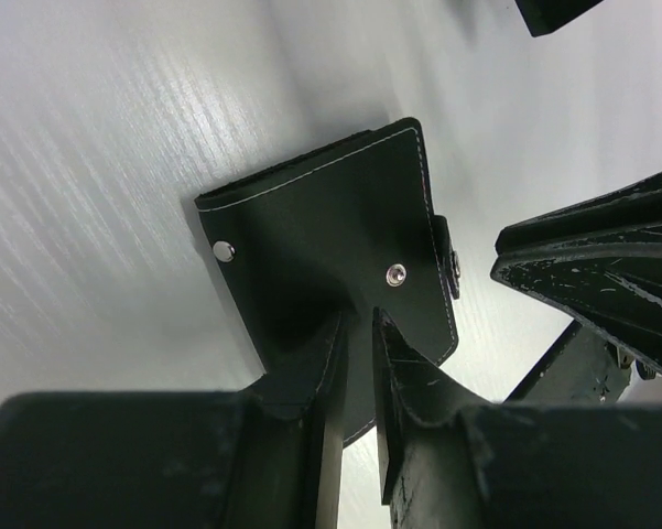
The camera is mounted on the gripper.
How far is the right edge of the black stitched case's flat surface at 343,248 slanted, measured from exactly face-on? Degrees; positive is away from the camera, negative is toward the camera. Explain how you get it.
Normal (right, down, forward): [0.54, 0.24, -0.80]
Result: 35
